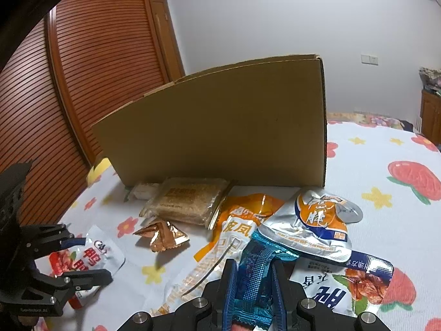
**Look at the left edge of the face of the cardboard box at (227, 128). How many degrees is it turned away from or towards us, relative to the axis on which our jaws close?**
15° away from us

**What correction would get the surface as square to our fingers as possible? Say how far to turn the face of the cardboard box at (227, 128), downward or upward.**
turn it 36° upward

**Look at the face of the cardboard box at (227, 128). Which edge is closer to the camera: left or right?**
the right edge

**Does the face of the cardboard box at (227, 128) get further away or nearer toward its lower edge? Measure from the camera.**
further away

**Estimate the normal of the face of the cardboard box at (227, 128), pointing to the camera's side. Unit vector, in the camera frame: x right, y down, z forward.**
[-0.37, 0.58, -0.72]

